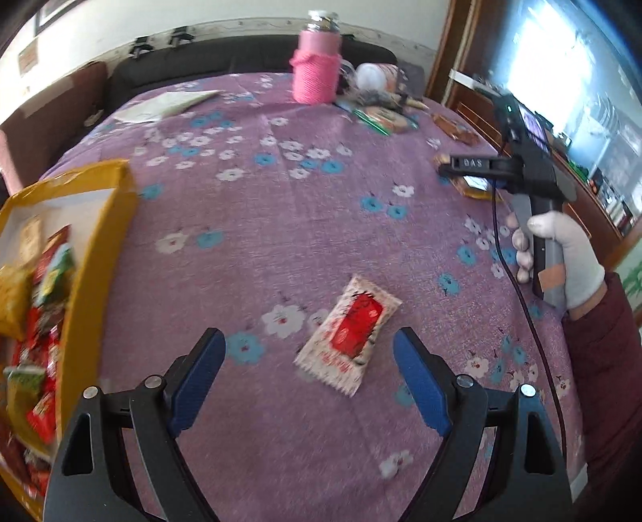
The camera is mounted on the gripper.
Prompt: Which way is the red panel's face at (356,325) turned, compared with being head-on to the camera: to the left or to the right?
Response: Right.

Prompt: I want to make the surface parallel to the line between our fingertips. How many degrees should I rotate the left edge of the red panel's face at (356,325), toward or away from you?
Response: Turn it away from me by 6 degrees.

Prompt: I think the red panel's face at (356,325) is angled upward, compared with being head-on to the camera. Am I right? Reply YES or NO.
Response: YES

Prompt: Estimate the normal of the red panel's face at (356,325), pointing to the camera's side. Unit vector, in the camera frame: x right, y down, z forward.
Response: (0.15, -0.59, -0.79)

